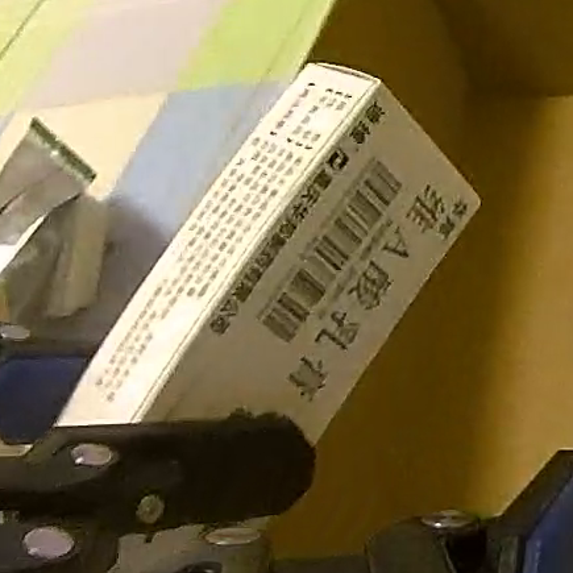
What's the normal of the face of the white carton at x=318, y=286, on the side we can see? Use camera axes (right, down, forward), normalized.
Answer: [0.47, 0.28, -0.84]
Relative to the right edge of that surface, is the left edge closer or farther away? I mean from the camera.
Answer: closer
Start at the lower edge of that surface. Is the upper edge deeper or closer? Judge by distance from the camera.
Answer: closer
